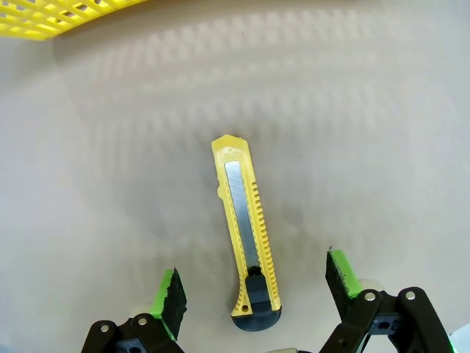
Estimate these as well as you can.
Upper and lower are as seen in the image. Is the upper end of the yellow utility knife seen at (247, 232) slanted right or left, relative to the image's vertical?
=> Left
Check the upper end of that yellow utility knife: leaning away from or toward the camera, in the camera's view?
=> Toward the camera
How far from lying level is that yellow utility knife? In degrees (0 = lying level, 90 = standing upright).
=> 3°
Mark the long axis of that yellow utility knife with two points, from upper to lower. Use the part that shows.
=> (227, 135) and (266, 329)
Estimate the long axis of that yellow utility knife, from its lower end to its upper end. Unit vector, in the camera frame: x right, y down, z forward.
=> [-0.20, -0.98, -0.08]
